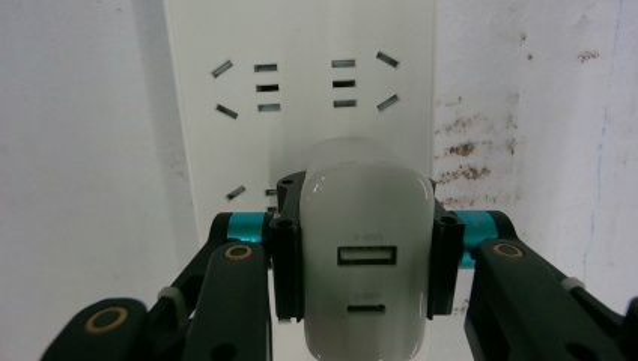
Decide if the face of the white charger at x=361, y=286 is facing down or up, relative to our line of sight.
Down.
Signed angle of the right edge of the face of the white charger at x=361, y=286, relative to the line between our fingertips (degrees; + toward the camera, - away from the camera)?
2
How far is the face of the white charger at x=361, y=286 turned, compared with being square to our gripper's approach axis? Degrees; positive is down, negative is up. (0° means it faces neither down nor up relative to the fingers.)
-5
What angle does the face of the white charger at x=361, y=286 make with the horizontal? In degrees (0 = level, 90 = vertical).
1 degree.
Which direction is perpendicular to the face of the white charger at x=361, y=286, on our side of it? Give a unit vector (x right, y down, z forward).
[-0.03, 0.23, -0.97]
